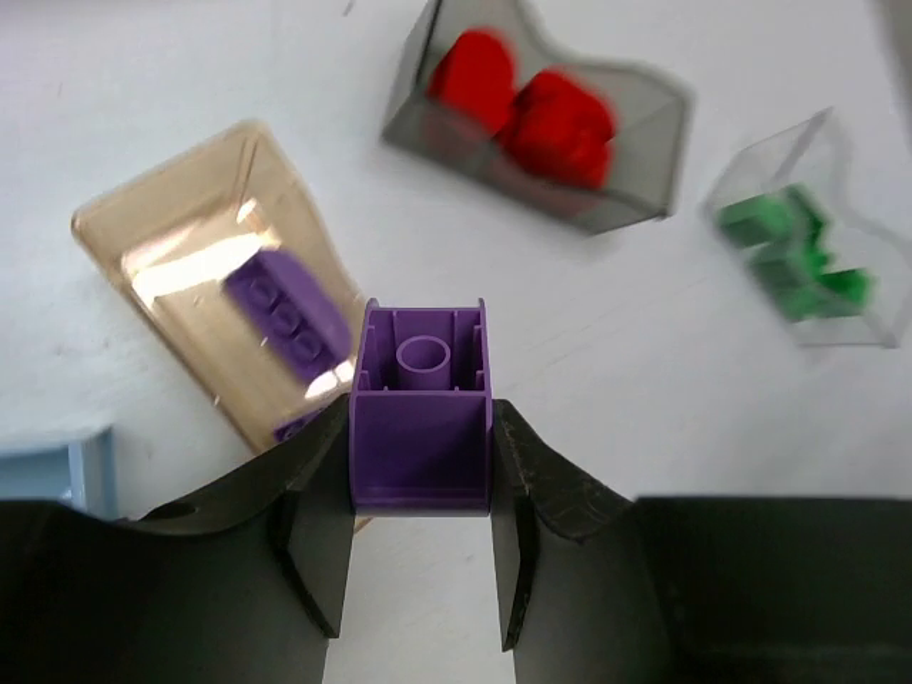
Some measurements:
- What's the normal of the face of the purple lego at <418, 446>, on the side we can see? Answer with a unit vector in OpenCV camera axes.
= x=-0.01, y=0.16, z=-0.99
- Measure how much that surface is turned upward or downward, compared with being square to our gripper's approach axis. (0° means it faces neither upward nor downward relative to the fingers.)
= 41° up
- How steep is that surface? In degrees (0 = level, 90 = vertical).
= 29°
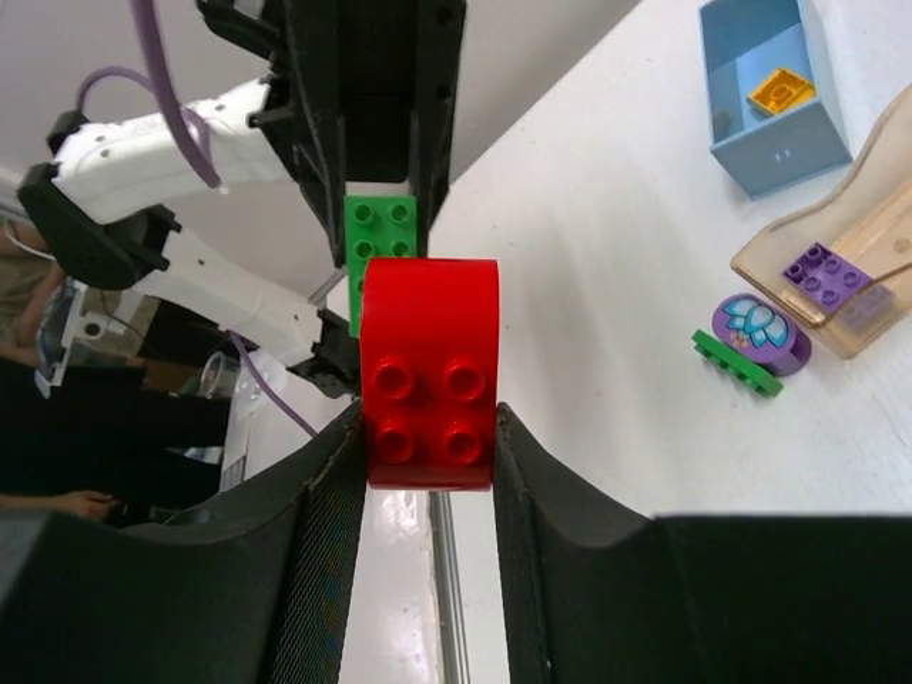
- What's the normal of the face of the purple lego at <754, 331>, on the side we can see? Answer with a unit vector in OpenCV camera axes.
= x=-0.72, y=-0.37, z=-0.59
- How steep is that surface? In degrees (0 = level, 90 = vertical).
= 0°
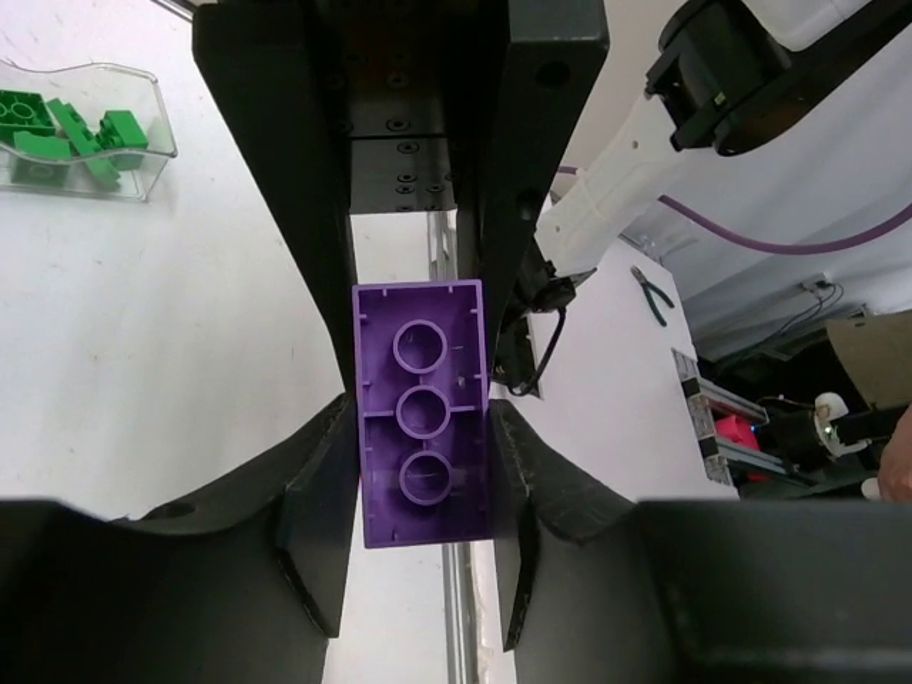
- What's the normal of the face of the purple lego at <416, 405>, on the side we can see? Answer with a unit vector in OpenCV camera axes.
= x=0.12, y=-0.08, z=-0.99
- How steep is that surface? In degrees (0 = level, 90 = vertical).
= 41°
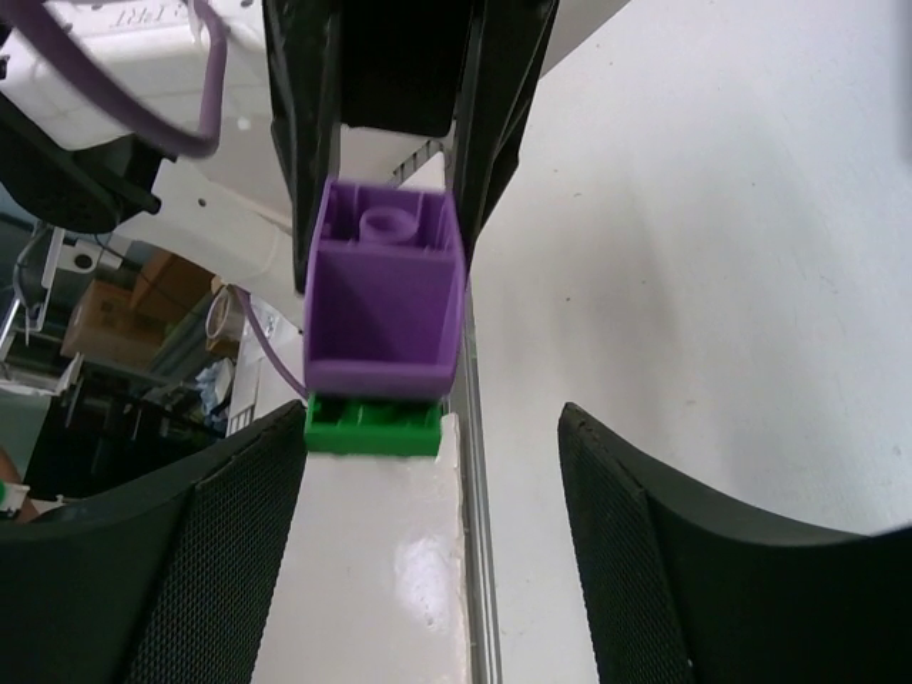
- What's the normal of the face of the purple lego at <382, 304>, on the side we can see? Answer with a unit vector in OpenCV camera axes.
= x=0.16, y=0.21, z=-0.97
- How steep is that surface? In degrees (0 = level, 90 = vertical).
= 66°
